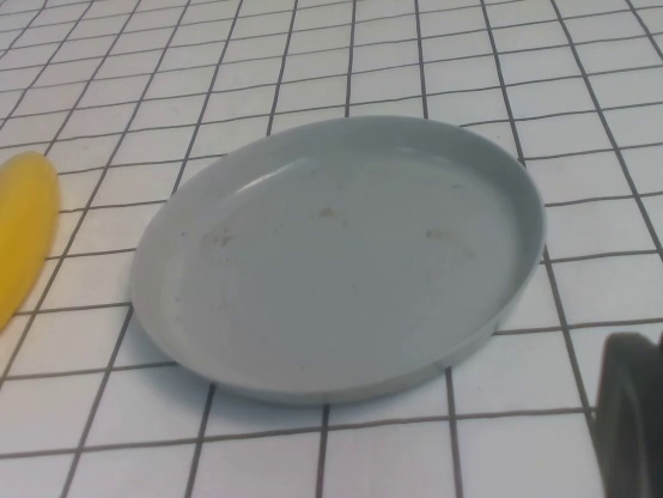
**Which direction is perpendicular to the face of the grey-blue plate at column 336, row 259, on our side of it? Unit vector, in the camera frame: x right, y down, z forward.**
[-0.16, -0.73, -0.67]

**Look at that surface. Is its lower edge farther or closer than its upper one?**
Closer

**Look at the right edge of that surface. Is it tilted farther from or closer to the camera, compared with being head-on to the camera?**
Closer to the camera

